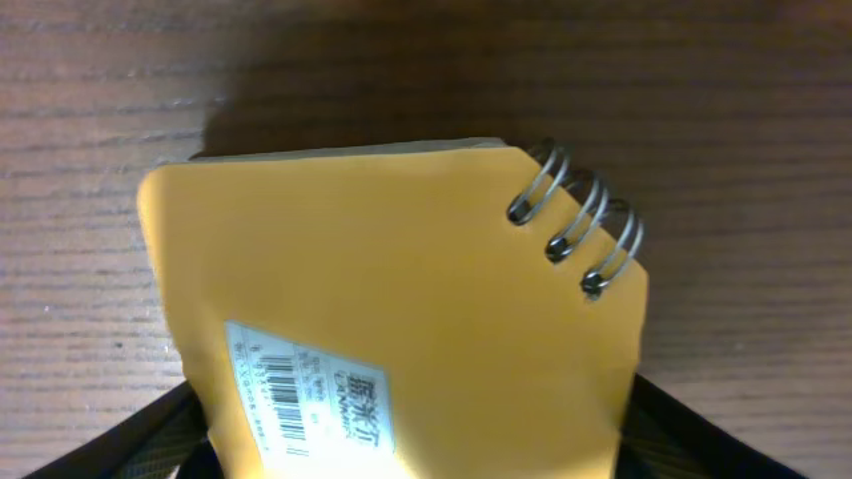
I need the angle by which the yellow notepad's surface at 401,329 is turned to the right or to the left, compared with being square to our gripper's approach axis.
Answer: 0°
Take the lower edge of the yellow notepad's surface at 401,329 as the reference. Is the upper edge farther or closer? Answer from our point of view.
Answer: Closer
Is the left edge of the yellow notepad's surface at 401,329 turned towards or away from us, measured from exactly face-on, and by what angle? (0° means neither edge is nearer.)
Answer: Away by 3°
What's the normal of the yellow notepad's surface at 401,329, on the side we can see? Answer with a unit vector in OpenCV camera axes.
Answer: [0.00, 0.20, -0.98]
